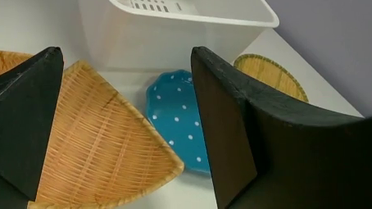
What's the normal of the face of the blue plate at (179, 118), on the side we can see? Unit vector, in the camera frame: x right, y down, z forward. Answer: [0.47, -0.56, -0.69]
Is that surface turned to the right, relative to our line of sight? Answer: Yes
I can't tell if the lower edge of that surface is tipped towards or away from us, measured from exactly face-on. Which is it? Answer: Towards
